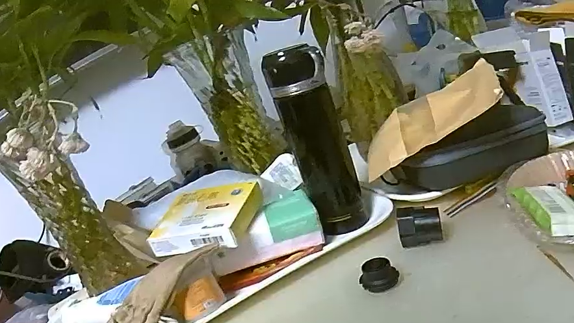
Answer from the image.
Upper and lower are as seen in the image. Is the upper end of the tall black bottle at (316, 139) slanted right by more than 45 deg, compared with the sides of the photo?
No
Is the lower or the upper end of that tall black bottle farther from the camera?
The lower end
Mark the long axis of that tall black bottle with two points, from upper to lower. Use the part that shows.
(281, 49) and (349, 232)
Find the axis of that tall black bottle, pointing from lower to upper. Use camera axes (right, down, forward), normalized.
(-0.34, -0.90, -0.26)
